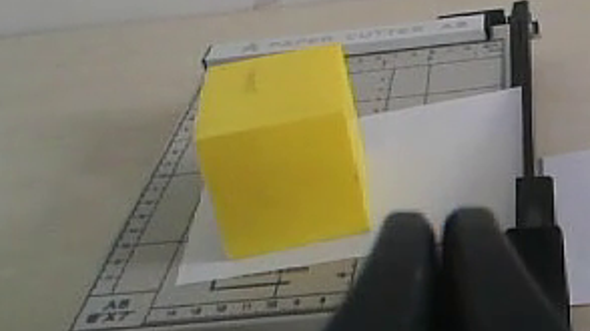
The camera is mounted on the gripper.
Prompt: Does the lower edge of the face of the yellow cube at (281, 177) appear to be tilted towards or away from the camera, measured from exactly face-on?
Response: Away.

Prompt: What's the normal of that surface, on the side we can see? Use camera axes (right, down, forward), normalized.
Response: x=0.00, y=0.54, z=-0.84

